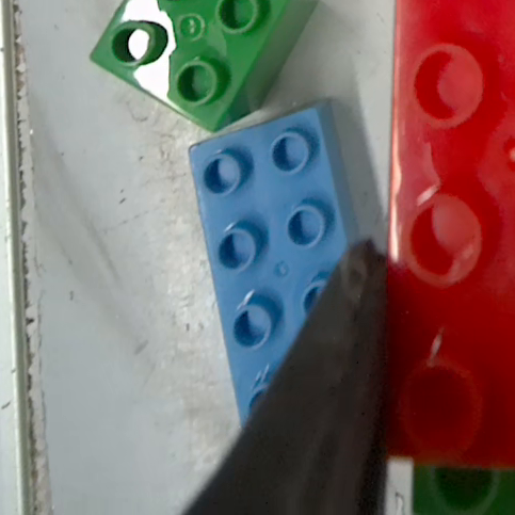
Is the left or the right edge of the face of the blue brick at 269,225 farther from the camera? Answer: The left edge
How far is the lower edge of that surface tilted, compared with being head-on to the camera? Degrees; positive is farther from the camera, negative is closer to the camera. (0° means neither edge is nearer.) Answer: 11
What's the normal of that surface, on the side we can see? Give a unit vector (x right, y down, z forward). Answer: x=-0.19, y=0.22, z=-0.96
